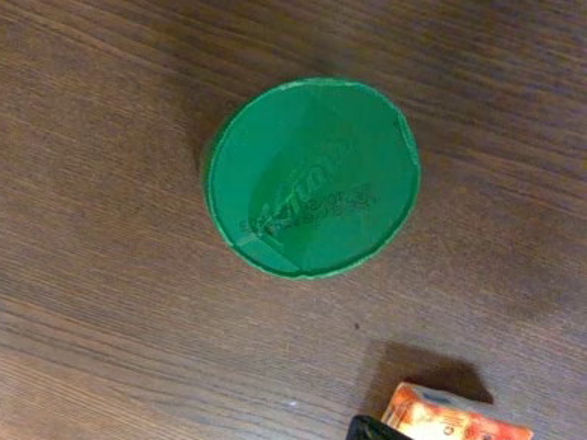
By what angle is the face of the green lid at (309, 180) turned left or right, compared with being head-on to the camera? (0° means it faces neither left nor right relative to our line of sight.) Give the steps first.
Normal (right, down, forward): x=0.19, y=0.18, z=-0.97
Result: 13° right
